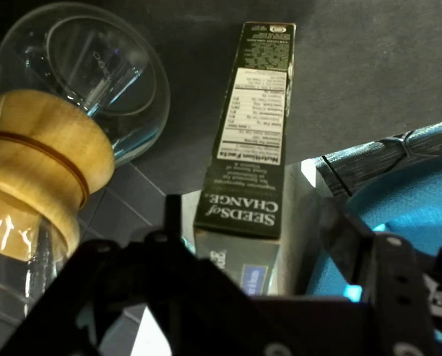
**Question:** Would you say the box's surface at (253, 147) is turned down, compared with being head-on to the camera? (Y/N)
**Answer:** N

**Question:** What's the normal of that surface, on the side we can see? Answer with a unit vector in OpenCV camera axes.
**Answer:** [-0.01, -0.67, -0.74]

